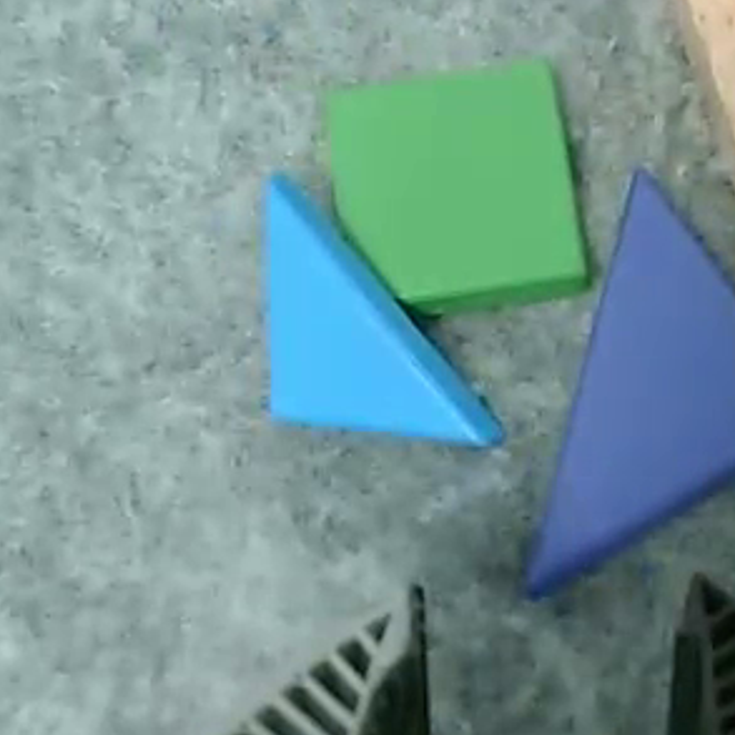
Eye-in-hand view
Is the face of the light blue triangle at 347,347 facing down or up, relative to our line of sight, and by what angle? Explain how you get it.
Normal (right, down, forward): (-0.42, 0.06, -0.91)
Result: 3° down
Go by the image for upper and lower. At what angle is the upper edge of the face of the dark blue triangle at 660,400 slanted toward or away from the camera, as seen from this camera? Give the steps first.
Normal (right, down, forward): (-0.24, -0.39, -0.89)
Result: 21° away from the camera
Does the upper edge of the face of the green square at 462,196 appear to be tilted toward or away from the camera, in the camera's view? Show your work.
Normal (right, down, forward): (-0.19, -0.30, -0.93)
Result: away from the camera
